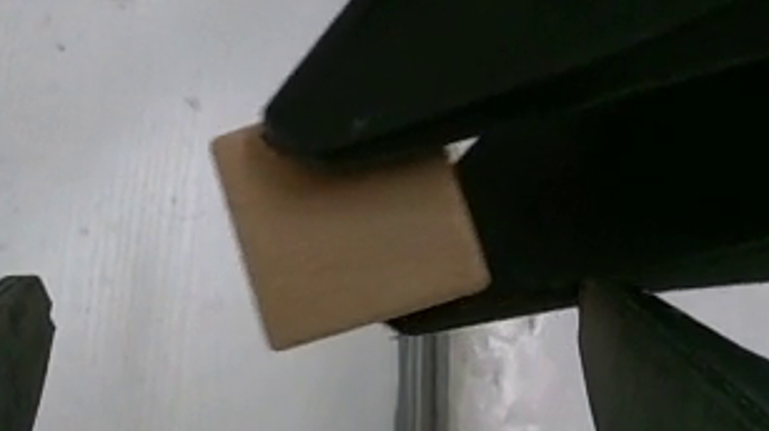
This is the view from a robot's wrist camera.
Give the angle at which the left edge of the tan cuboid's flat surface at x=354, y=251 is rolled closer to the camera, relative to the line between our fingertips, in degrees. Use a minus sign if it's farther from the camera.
-6
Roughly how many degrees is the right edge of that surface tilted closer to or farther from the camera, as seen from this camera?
closer by 6°
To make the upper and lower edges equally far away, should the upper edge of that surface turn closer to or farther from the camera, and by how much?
0°
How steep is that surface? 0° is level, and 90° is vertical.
44°
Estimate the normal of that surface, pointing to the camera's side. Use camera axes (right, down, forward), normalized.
x=-0.07, y=-0.03, z=-1.00
